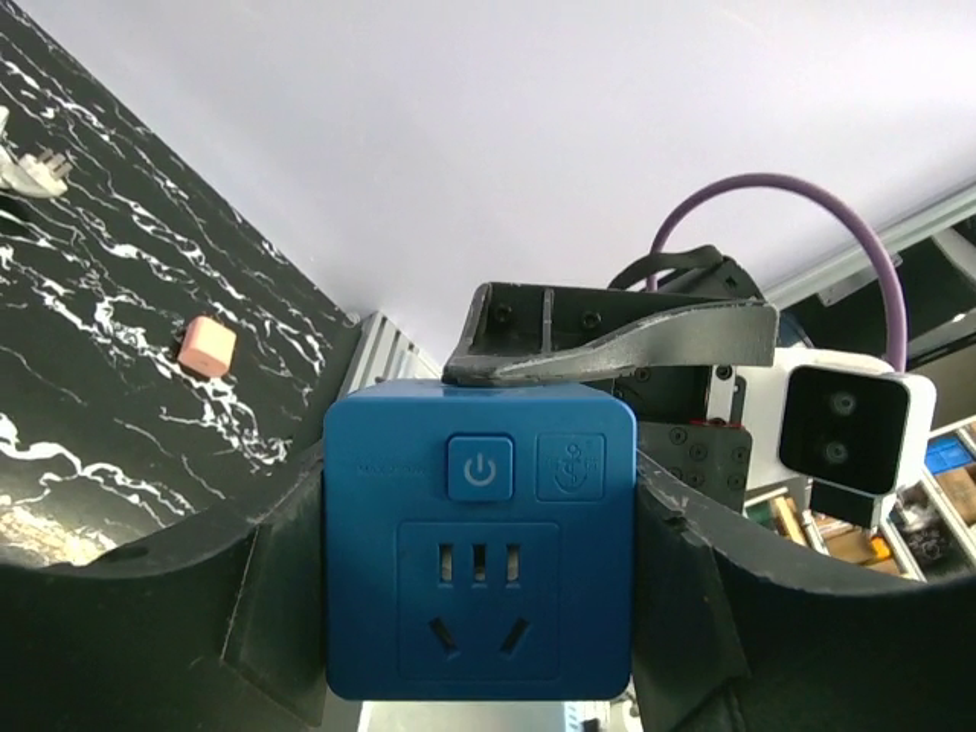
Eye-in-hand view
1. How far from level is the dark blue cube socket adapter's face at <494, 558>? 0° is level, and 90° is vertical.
66°
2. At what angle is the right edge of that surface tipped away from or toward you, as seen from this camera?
0°
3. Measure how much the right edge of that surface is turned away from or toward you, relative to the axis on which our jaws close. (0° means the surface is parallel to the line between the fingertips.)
1° toward me
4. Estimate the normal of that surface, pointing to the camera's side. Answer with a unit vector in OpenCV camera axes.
[-0.02, -0.04, -1.00]
